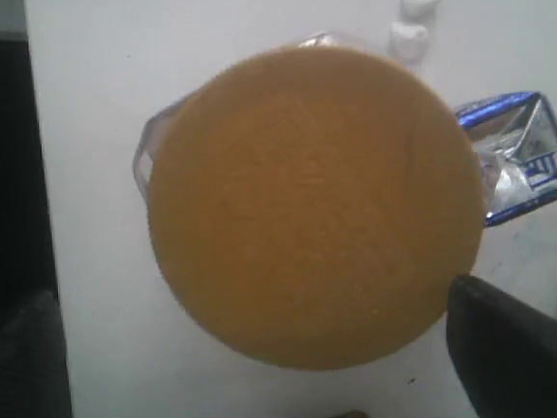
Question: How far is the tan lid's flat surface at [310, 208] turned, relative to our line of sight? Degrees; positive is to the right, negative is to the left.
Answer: 6

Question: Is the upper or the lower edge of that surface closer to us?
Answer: Upper.

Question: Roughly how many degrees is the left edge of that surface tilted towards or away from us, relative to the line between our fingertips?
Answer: 3° away.

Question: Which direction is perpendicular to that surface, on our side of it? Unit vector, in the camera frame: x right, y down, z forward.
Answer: [0.03, 0.15, -0.99]

